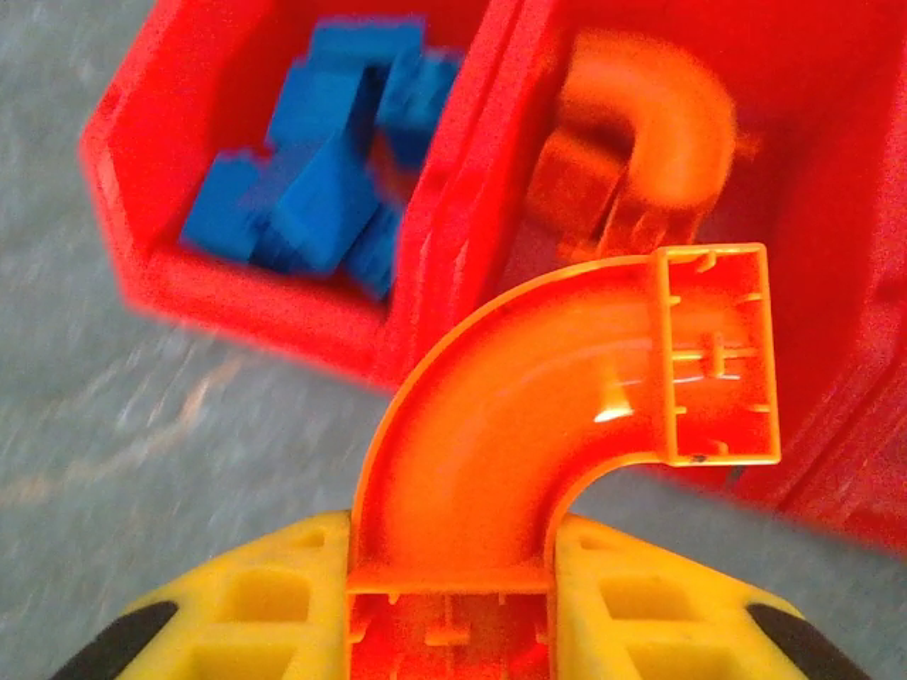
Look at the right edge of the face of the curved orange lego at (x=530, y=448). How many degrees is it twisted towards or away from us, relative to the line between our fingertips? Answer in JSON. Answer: {"direction": "towards", "degrees": 2}
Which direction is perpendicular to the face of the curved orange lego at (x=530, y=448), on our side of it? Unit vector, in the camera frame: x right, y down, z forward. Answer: x=-0.04, y=-0.07, z=-1.00
